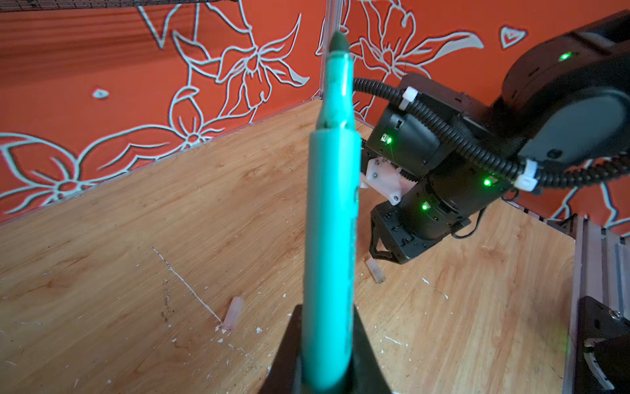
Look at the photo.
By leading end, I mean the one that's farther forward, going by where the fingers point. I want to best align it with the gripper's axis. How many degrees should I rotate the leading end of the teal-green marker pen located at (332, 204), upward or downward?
turn it 65 degrees down
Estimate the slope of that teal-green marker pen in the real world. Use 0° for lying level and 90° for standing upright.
46 degrees
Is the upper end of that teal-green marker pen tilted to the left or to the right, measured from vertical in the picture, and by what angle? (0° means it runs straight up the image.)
3 degrees right
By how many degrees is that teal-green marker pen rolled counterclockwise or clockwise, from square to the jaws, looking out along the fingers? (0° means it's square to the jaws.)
3 degrees CW
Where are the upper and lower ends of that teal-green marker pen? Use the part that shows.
(341, 32) and (324, 393)
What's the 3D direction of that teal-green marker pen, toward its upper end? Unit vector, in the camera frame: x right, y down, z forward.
x=0.05, y=-1.00, z=-0.06
